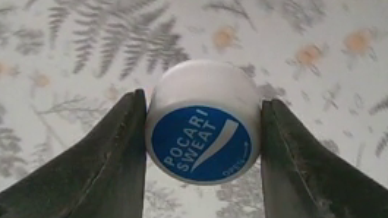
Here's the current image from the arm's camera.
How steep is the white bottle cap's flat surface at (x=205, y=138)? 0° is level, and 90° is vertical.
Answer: 45°
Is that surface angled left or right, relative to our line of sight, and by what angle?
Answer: 2° left
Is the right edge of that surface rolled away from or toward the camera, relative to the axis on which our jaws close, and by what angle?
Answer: 1° toward the camera
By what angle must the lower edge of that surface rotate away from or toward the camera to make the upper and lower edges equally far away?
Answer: Turn it 35° toward the camera
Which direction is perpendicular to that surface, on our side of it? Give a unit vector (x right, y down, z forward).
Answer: x=-0.05, y=0.54, z=-0.84
